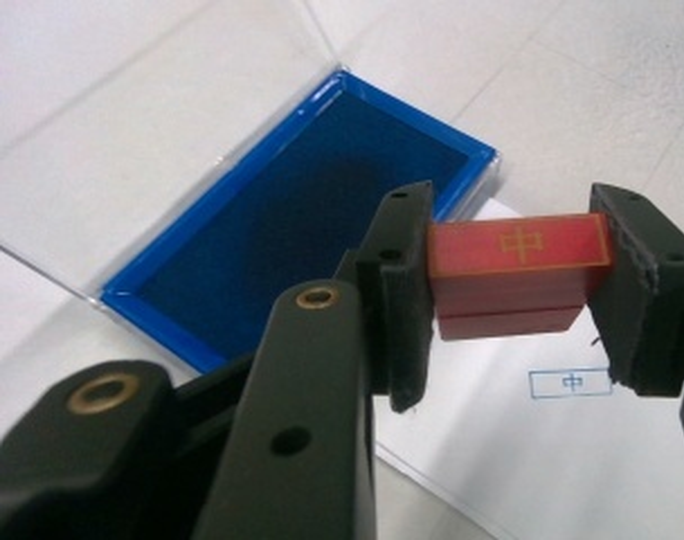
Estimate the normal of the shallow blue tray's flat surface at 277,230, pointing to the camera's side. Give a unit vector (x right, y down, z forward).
[-0.17, -0.43, -0.88]
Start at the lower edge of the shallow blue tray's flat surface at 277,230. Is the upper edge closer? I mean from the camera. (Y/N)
N
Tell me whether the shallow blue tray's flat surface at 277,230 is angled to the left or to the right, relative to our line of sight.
to the left
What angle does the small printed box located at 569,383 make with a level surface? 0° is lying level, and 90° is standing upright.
0°
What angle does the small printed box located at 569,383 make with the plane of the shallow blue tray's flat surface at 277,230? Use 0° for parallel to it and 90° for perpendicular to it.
0°
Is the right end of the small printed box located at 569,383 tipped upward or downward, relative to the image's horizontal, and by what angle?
upward by 3°
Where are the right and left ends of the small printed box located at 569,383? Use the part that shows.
610,381 and 529,384
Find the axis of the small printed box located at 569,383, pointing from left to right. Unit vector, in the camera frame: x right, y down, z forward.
[0.98, -0.02, -0.18]
